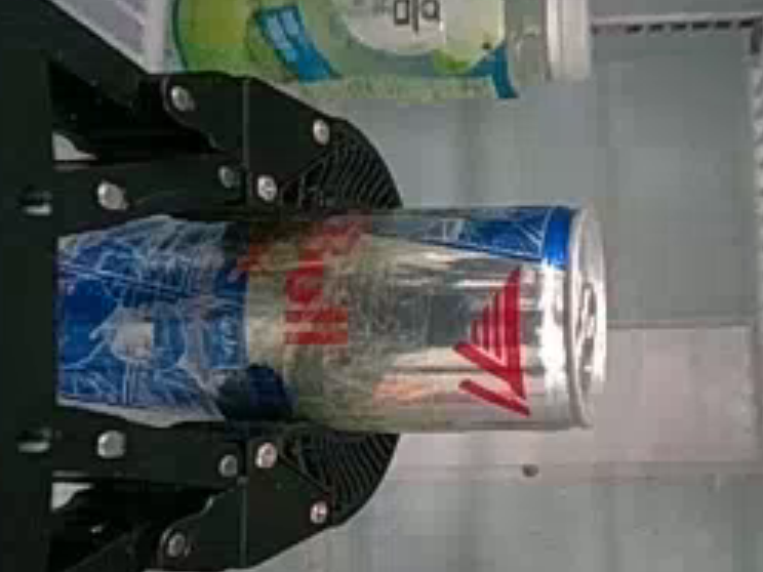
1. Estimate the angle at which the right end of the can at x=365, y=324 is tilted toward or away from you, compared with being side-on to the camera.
22 deg toward
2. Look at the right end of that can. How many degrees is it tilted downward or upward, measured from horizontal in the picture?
1 deg up
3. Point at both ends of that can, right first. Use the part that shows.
x=605, y=321 and x=57, y=329
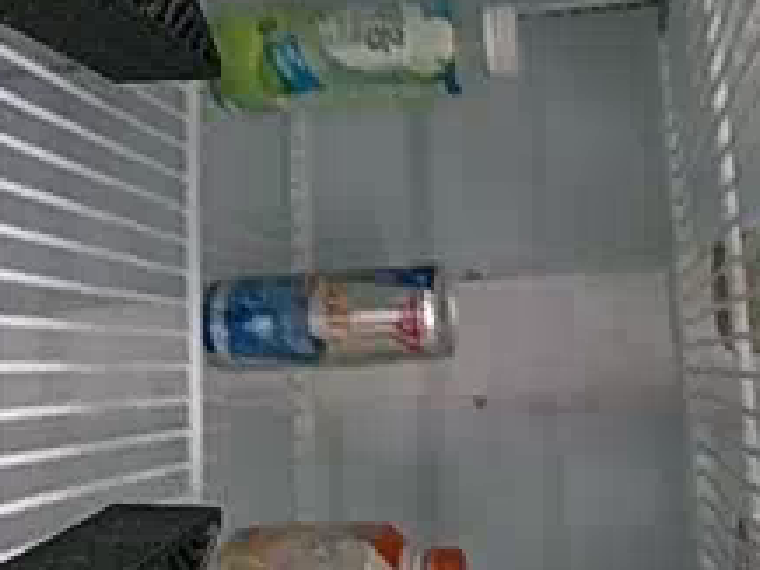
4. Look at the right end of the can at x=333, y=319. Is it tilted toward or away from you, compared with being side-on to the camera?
toward
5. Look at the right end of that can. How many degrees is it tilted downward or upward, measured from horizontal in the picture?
3 deg up
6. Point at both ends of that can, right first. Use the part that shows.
x=454, y=311 and x=204, y=327
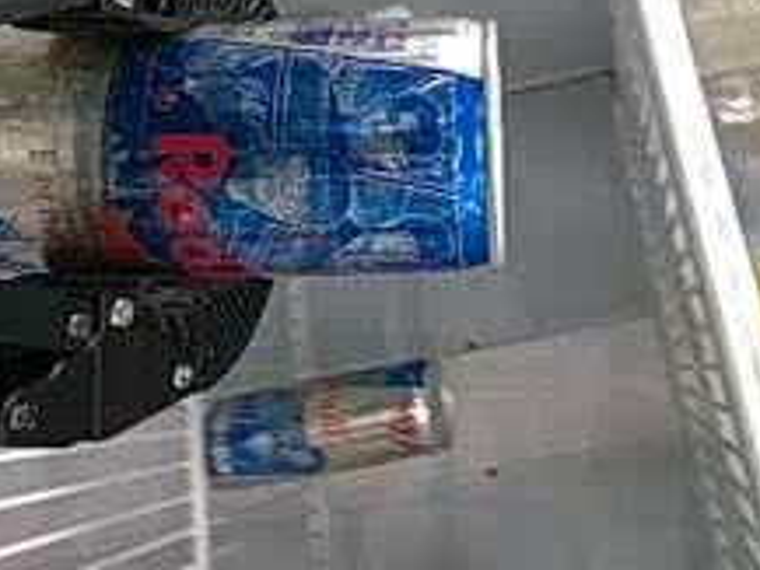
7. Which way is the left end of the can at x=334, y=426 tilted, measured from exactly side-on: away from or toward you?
away
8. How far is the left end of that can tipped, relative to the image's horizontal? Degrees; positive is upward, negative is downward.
-9
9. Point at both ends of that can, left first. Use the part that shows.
x=207, y=447 and x=451, y=406
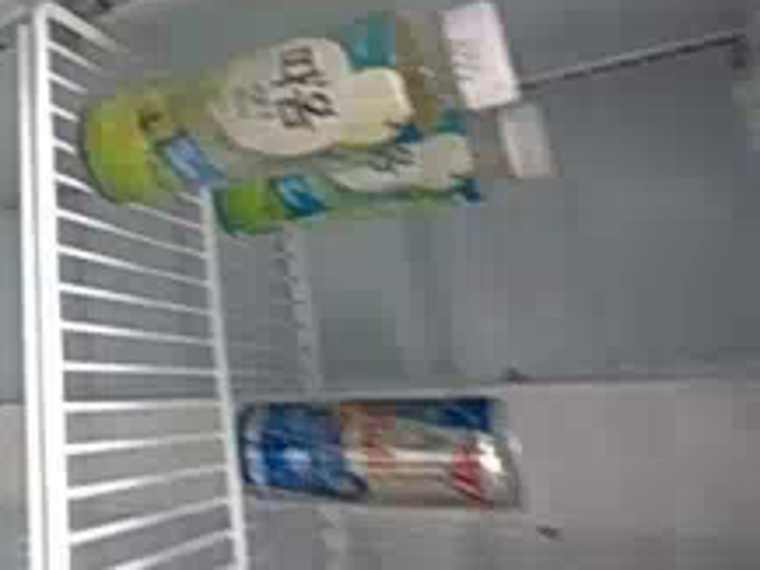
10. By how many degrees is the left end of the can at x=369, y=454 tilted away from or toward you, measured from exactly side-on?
17 deg away
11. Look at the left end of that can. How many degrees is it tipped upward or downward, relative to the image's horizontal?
1 deg up
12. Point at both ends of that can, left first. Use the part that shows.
x=241, y=451 and x=513, y=458
